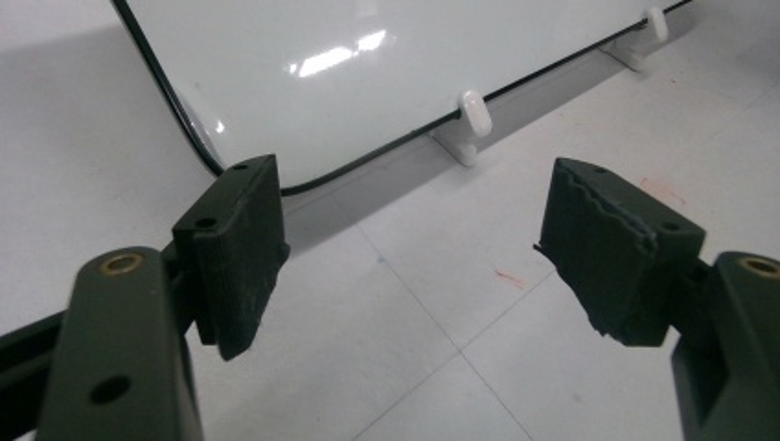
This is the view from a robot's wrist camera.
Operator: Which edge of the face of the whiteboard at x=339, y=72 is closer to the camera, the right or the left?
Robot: The left edge.
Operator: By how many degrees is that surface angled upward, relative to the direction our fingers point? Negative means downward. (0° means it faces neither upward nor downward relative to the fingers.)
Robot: 14
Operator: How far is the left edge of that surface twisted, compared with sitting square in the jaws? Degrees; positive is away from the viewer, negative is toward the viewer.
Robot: -29
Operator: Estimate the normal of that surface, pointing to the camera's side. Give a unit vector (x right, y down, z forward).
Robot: [0.48, 0.05, -0.87]
